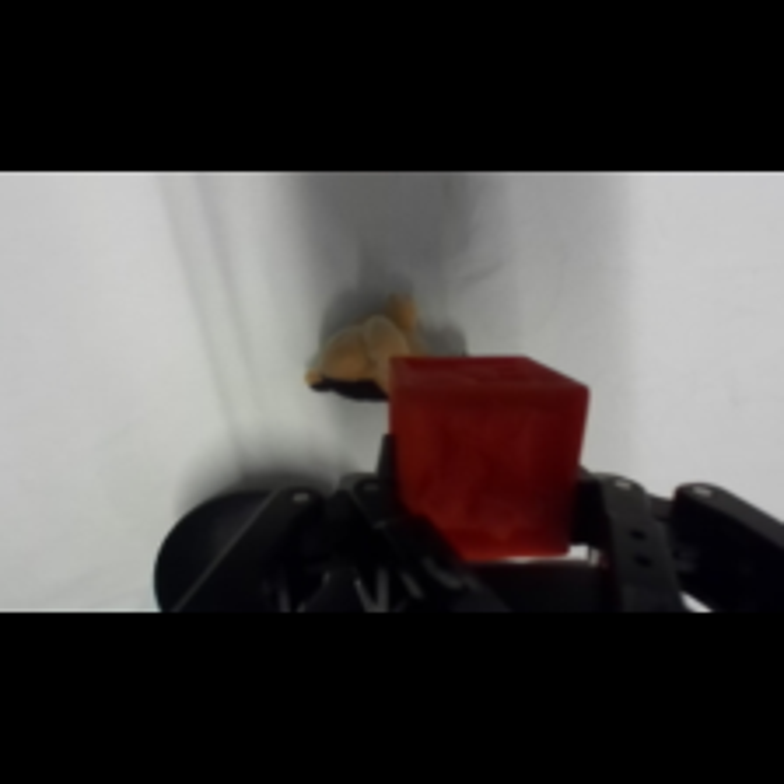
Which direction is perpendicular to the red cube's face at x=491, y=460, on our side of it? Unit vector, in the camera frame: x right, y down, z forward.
x=0.03, y=0.19, z=-0.98

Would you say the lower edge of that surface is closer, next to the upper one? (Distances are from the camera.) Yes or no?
No.

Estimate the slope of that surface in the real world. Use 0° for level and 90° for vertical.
3 deg.

